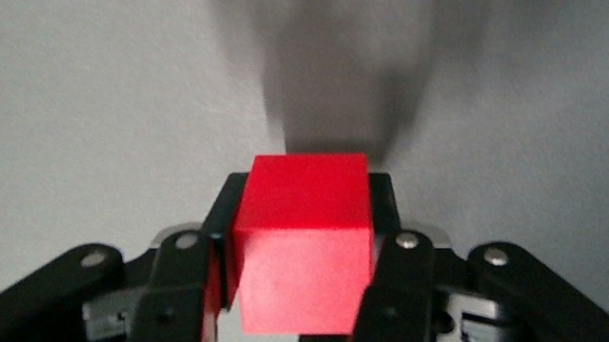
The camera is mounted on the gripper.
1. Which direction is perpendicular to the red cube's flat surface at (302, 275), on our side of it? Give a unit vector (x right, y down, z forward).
(-0.05, 0.49, -0.87)
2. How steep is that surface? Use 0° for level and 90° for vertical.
8 deg.
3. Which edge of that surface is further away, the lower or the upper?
The lower edge.
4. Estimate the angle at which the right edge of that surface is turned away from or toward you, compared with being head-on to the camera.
4 deg toward me.
